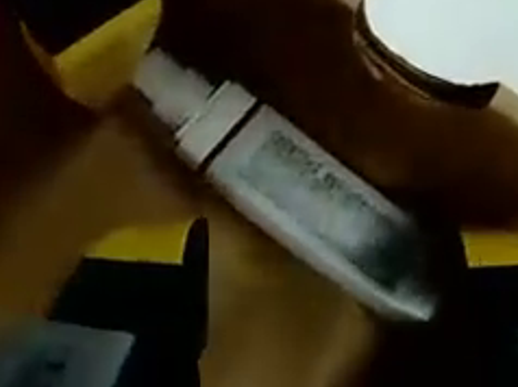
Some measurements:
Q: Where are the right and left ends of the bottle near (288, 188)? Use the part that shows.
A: (441, 304) and (146, 58)
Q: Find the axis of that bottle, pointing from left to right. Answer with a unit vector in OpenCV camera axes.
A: [0.75, 0.66, 0.01]
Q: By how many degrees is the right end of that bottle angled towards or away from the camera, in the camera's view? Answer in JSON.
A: {"direction": "away", "degrees": 3}
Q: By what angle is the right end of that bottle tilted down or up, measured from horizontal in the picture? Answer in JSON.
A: {"direction": "down", "degrees": 40}
